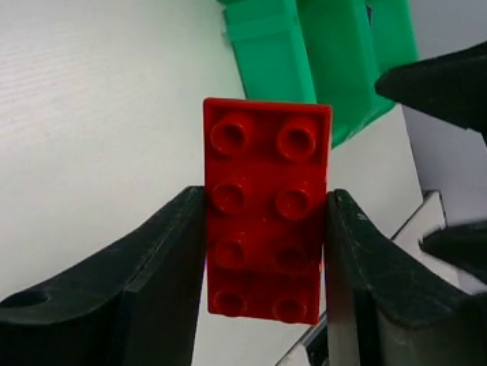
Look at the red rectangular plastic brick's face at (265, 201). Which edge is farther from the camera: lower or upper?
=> Lower
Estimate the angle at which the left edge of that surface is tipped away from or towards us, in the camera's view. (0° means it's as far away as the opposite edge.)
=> Away by 8 degrees
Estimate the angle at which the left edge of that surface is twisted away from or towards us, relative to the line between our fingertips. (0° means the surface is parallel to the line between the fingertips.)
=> Away by 6 degrees
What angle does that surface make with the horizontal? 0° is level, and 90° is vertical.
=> 59 degrees
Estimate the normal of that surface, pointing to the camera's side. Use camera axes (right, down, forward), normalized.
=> (-0.17, 0.27, -0.95)
